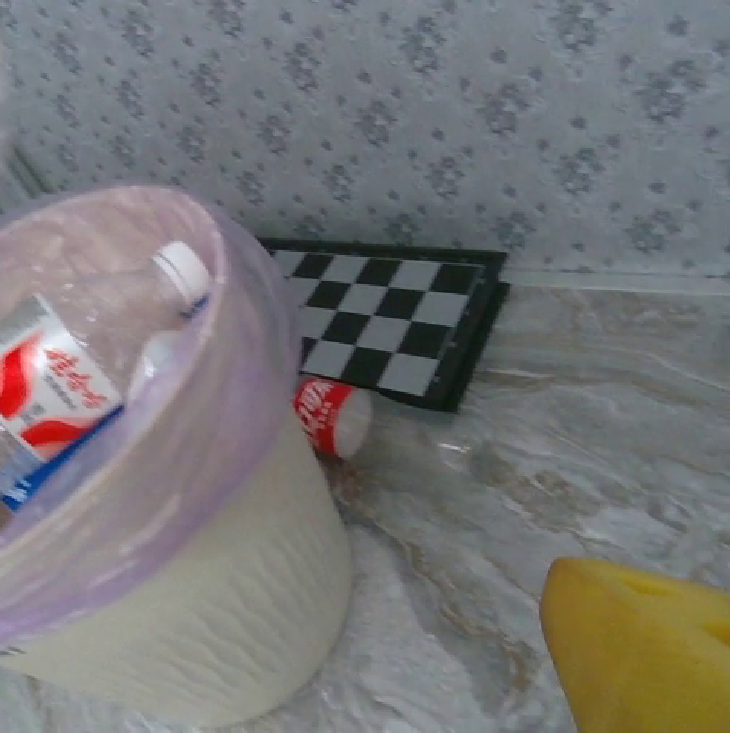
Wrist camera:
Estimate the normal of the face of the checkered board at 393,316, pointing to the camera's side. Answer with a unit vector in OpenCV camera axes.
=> [-0.23, -0.63, -0.74]
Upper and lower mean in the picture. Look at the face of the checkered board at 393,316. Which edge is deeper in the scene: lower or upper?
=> The upper edge
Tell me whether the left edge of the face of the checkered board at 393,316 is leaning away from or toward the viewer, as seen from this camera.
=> Away from the viewer
